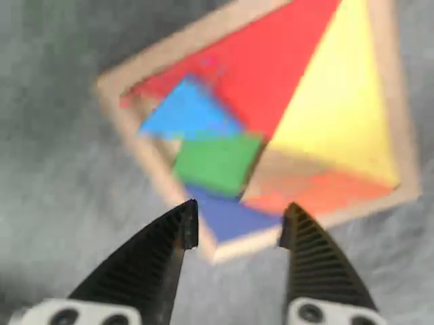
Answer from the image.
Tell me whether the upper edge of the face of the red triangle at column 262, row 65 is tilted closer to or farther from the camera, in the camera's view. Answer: Closer to the camera
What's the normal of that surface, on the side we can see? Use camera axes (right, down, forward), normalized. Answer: (-0.09, 0.47, -0.88)
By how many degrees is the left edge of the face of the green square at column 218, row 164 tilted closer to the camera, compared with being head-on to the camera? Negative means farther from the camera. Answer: -5
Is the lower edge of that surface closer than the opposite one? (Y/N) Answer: N
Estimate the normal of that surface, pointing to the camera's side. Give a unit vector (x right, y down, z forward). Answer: (-0.08, 0.47, -0.88)
